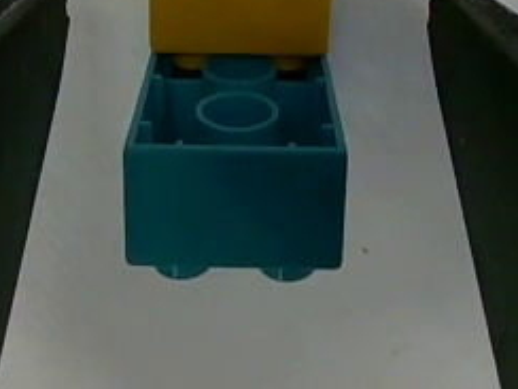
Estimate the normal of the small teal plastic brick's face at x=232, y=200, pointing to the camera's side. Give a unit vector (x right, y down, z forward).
x=0.02, y=0.52, z=-0.85

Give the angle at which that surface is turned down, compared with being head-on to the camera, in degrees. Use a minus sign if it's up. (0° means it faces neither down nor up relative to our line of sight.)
32

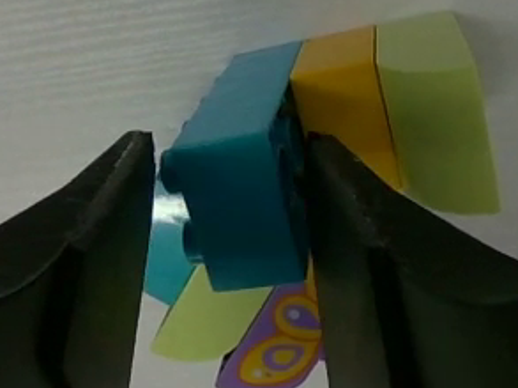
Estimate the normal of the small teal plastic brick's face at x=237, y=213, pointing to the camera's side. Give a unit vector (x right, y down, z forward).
x=-0.15, y=0.43, z=-0.89

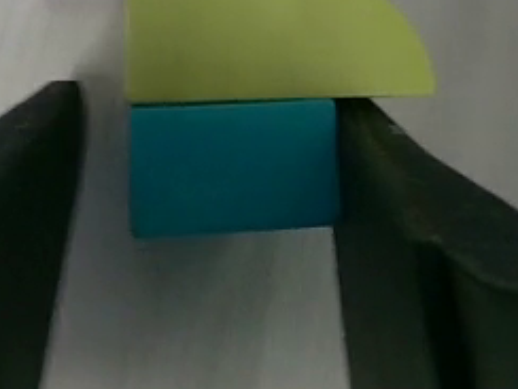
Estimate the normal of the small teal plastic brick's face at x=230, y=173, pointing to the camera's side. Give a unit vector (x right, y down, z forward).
x=0.10, y=0.21, z=-0.97

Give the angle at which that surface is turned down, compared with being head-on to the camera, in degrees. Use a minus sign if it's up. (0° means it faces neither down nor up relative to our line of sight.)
11

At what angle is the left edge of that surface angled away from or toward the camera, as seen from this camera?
toward by 4 degrees

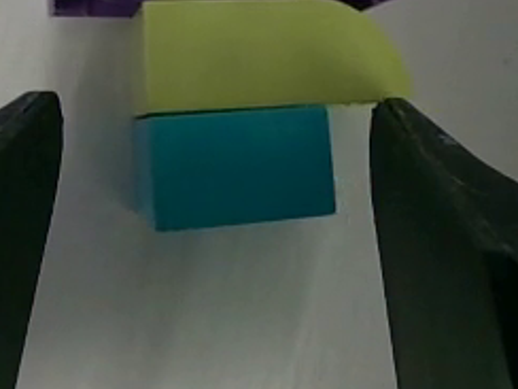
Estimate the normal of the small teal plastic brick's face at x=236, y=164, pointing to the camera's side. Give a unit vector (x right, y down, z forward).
x=0.18, y=0.14, z=-0.97

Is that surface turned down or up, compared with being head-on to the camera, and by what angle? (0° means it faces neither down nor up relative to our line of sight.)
down by 6 degrees

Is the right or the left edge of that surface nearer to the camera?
left

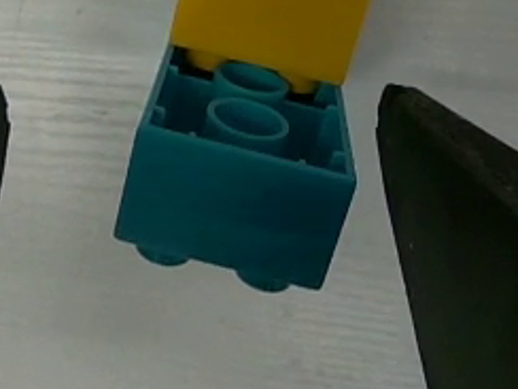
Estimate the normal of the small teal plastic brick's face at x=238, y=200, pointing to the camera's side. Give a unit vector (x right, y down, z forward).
x=0.00, y=0.53, z=-0.85

